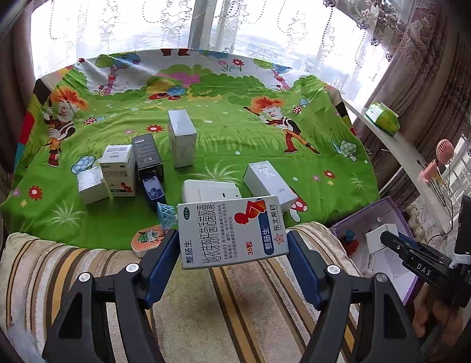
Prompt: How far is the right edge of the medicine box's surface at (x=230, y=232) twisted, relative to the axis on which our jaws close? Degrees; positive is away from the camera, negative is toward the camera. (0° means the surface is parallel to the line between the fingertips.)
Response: 8

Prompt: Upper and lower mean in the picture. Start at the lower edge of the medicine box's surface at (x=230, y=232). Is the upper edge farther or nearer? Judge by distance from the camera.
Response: farther

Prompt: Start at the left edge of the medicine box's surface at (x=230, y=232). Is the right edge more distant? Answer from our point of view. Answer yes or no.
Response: yes

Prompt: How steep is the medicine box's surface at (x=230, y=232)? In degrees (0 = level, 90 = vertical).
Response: 16°

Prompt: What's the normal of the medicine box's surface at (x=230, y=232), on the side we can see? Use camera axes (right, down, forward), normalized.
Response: (0.18, -0.43, -0.89)

